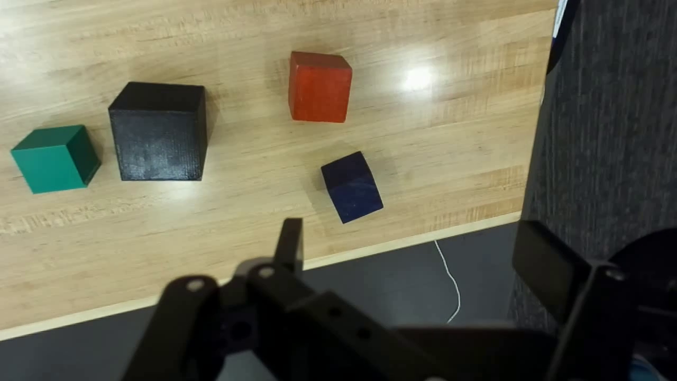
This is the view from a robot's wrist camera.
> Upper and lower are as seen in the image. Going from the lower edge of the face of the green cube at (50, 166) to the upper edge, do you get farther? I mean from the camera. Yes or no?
No.
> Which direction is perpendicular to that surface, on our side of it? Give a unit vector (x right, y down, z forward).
[0.22, 0.49, -0.84]
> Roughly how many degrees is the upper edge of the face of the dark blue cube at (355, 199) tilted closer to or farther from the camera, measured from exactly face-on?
32° closer to the camera.
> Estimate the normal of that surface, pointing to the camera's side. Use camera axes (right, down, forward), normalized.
[0.12, 0.51, -0.85]
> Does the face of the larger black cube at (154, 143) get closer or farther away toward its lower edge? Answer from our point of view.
Farther away.
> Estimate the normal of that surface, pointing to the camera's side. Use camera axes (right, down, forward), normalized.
[0.19, 0.52, -0.84]
